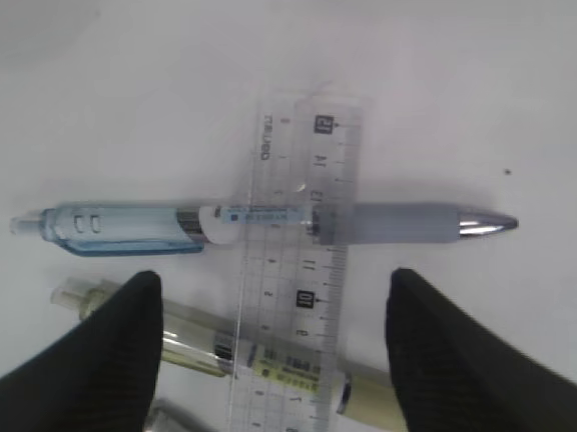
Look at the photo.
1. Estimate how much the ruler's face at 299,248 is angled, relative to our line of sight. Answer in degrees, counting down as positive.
14
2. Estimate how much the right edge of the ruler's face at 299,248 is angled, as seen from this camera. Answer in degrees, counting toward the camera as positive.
4
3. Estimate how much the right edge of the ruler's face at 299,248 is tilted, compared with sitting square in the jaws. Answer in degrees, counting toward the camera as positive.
7
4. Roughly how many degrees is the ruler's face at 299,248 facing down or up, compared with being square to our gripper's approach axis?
Up by 15 degrees
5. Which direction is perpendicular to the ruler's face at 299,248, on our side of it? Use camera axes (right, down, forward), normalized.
[-0.08, 0.18, -0.98]
